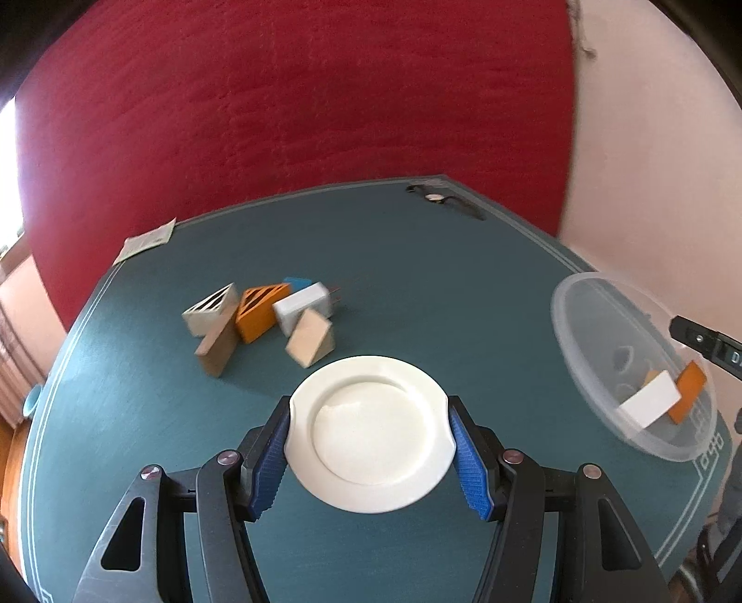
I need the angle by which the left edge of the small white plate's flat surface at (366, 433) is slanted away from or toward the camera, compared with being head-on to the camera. Toward the camera by 1 deg.
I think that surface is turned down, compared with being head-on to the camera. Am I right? No.
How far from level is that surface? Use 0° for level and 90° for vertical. 6 deg.
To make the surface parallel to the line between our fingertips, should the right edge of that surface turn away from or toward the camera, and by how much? Turn it toward the camera by 2 deg.
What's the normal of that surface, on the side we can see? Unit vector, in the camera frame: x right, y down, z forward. (0.04, -0.72, -0.69)
